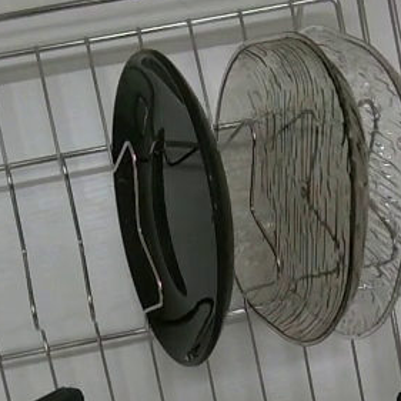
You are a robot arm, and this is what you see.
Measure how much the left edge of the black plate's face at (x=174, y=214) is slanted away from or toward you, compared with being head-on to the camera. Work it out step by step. Normal (right, down, forward): [-0.91, 0.12, -0.41]
Result: Away from me by 68 degrees.
